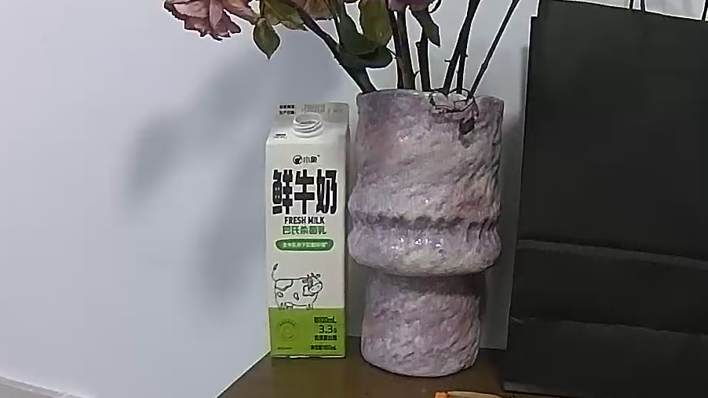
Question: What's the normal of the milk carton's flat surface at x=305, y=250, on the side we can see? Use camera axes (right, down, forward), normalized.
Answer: (-0.06, 0.09, -0.99)

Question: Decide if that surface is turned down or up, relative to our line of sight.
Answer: Down.

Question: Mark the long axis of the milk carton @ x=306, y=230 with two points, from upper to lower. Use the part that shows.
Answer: x=308, y=103 and x=310, y=357

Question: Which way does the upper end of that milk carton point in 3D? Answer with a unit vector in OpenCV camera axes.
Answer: (0.01, -1.00, -0.08)

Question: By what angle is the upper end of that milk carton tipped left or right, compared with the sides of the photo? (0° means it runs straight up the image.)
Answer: 0 degrees.

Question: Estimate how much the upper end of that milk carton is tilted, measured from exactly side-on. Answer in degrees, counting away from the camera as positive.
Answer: -8

